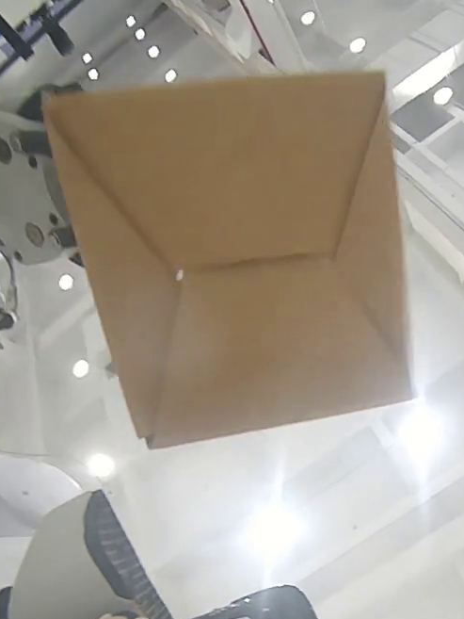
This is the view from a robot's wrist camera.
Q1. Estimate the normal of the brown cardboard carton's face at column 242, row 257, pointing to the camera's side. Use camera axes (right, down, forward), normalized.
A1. x=-0.03, y=-0.05, z=-1.00

